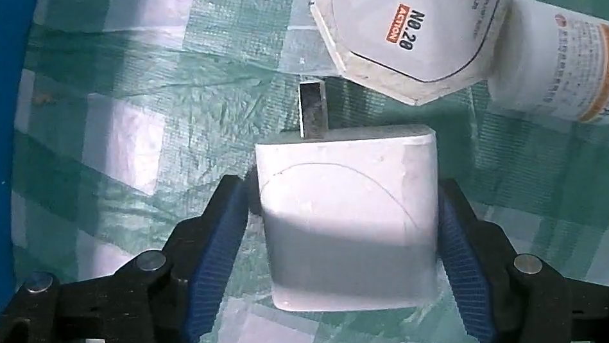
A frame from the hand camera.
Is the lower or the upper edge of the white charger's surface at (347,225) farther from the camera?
Lower

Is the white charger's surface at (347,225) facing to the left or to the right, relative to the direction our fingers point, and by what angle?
Left by 5 deg

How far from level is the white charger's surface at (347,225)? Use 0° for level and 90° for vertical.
1 deg

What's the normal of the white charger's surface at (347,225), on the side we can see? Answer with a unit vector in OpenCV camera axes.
[-0.15, 0.22, -0.96]

